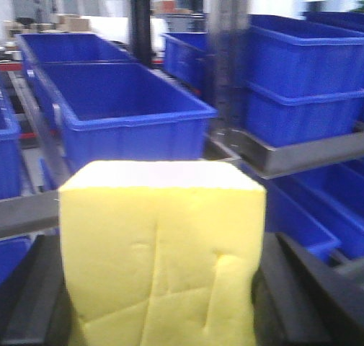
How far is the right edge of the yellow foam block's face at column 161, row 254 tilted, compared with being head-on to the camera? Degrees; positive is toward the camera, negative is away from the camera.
-8

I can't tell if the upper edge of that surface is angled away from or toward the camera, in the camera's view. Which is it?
Toward.

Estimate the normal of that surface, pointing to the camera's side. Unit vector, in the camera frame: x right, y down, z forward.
x=0.18, y=0.19, z=-0.97

